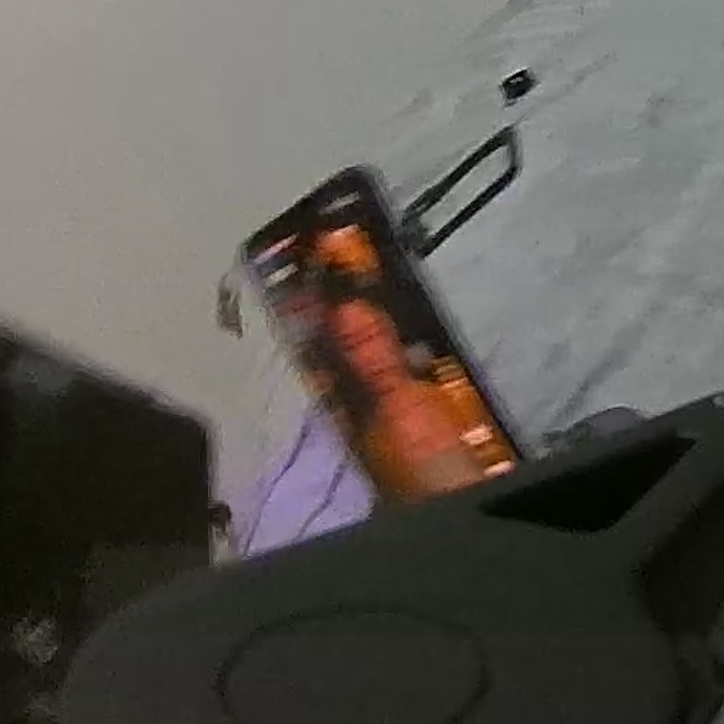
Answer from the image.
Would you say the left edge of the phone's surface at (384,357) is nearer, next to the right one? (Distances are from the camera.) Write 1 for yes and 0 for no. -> 0
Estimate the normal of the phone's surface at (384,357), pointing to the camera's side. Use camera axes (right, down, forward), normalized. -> [-0.53, 0.23, -0.82]
